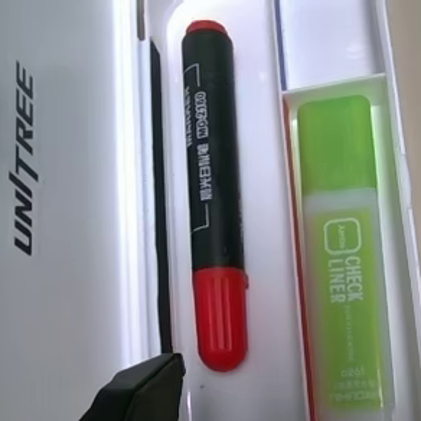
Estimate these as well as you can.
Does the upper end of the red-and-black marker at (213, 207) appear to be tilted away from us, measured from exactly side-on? yes
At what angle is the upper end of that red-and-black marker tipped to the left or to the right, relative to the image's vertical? to the left by 3 degrees
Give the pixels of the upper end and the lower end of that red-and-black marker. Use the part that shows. (203, 20) and (222, 371)
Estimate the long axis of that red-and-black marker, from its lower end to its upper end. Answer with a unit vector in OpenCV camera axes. x=-0.04, y=-0.92, z=0.39
